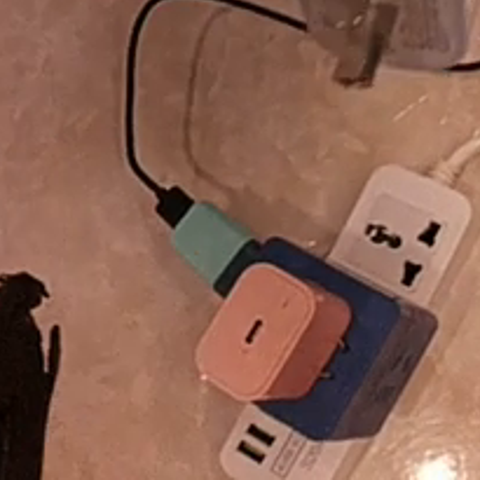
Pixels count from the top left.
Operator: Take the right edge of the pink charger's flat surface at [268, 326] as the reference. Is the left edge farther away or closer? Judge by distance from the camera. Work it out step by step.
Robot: Normal (right, down, forward): (-0.36, -0.19, -0.91)
Result: Farther away
